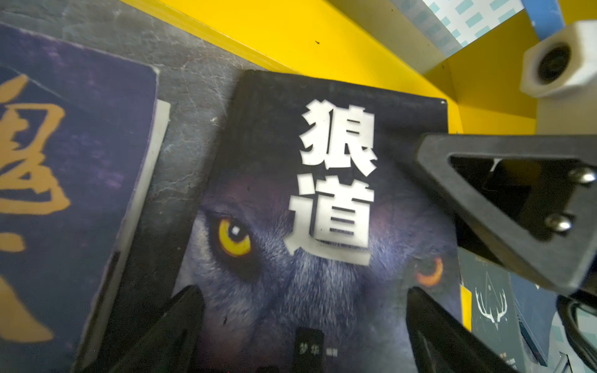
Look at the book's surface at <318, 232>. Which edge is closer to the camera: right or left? the left edge
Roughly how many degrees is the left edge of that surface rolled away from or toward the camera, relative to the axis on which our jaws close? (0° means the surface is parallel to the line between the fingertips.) 5° toward the camera
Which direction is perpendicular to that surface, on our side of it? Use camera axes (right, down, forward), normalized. (0.08, -0.30, -0.95)
